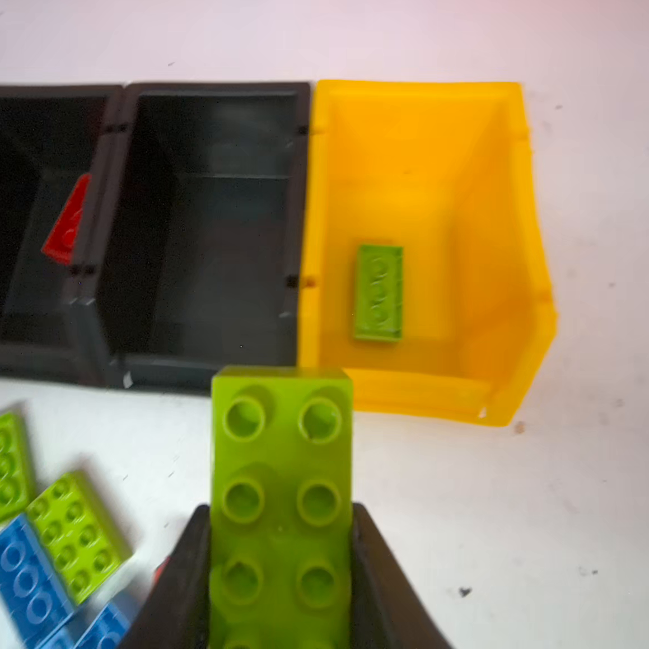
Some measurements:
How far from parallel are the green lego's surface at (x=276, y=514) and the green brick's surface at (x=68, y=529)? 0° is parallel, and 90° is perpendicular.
13°.

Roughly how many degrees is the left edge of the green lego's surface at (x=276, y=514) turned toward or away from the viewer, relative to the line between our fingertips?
Away by 3°.

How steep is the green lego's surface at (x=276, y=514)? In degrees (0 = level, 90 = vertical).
13°.

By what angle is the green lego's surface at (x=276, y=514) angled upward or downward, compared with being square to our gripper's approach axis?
Up by 31°.

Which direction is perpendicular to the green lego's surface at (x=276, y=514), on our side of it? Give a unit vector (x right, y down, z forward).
x=0.10, y=-0.04, z=-0.99

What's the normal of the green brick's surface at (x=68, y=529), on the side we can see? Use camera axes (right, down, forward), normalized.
x=0.04, y=-0.26, z=-0.96

